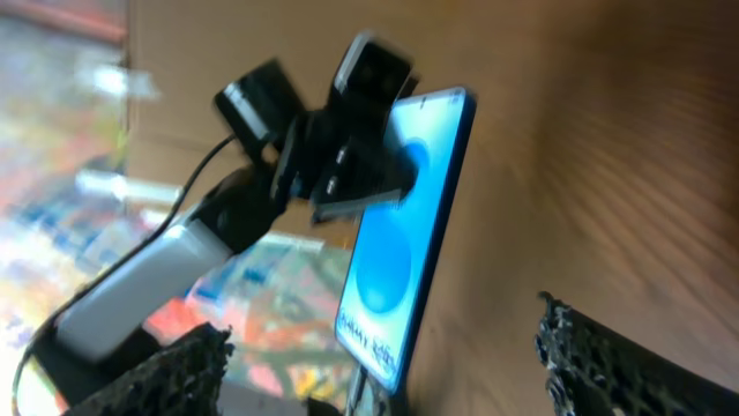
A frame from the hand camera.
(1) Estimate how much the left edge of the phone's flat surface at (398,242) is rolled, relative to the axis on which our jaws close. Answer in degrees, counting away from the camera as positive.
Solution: 57
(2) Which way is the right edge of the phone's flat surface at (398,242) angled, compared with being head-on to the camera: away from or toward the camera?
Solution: toward the camera
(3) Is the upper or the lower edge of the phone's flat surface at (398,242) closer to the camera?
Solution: the lower edge
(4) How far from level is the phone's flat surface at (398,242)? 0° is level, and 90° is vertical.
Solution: 17 deg
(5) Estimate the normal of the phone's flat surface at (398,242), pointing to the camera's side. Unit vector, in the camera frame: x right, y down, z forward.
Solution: (-0.84, -0.20, -0.51)
